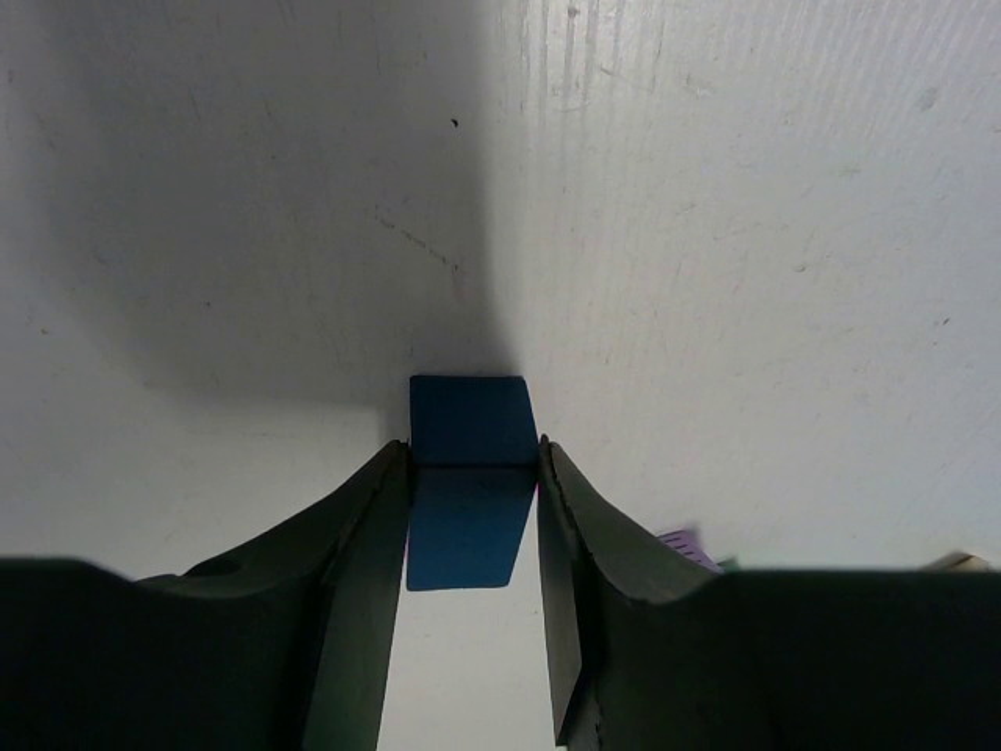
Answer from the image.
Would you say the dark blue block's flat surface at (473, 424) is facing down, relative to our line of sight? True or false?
false
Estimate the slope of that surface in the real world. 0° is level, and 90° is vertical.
86°
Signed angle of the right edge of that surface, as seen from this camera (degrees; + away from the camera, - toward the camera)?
8
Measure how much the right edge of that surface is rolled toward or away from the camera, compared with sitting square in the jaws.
away from the camera by 8°
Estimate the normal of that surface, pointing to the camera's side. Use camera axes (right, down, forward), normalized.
[0.14, -0.67, -0.73]
